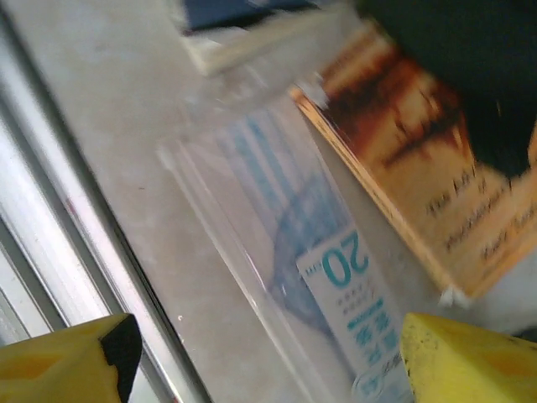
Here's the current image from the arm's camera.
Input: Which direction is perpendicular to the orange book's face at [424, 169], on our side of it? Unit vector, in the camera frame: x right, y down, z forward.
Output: x=0.17, y=0.13, z=-0.98
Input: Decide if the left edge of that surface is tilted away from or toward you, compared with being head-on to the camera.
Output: toward
